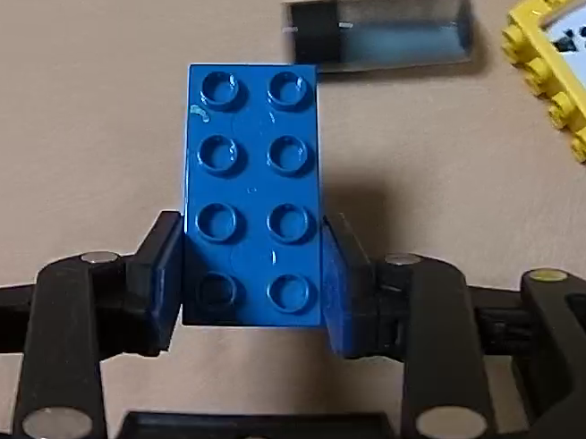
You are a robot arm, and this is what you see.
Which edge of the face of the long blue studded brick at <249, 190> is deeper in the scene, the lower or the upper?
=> upper
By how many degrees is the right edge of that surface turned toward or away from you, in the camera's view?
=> 0°
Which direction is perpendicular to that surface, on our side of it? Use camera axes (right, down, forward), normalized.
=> (0.06, -0.20, -0.98)
